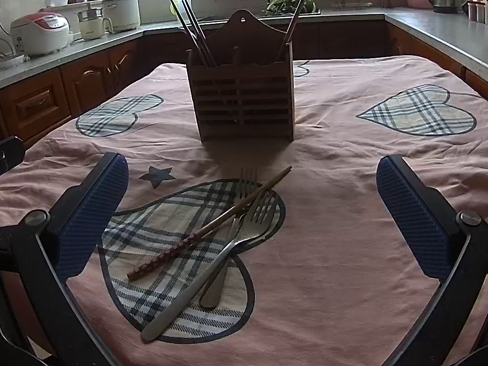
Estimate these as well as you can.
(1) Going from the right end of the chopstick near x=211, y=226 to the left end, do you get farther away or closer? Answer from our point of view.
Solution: Closer.
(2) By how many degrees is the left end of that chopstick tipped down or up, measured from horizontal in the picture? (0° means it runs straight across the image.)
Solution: 34 degrees down.
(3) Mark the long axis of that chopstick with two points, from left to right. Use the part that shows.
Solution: x=127, y=278 and x=291, y=166
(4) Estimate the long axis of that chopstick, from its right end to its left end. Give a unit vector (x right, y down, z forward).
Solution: [-0.69, 0.49, -0.52]
